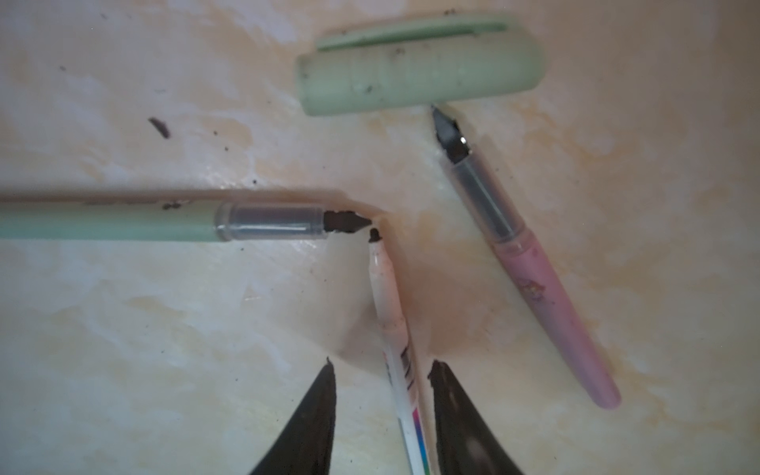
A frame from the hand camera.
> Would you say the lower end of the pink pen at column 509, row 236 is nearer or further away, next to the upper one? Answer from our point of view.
Further away
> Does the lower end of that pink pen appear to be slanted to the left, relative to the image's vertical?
No
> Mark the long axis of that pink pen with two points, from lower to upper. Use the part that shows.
column 615, row 407 and column 431, row 108
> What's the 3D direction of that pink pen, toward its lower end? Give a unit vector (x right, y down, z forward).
x=0.61, y=0.73, z=0.29
